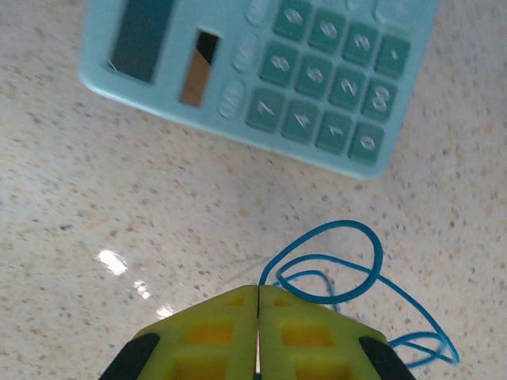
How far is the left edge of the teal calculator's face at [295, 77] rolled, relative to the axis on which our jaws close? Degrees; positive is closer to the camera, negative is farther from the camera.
9
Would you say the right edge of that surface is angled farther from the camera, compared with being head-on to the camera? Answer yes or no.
yes
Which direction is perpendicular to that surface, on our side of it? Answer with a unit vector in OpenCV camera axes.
[0.14, 0.09, -0.99]
